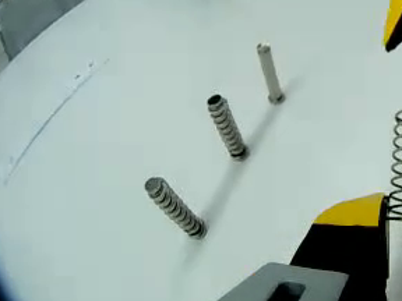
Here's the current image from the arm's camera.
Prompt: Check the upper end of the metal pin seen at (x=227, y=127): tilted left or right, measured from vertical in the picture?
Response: left

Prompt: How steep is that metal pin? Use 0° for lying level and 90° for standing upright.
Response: 89 degrees

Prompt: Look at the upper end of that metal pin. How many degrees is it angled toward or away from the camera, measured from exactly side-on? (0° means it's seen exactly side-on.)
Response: 43 degrees toward

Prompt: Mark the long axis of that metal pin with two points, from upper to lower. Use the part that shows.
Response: (x=213, y=95) and (x=242, y=159)

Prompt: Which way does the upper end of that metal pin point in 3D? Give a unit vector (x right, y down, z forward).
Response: [-0.38, -0.62, -0.69]

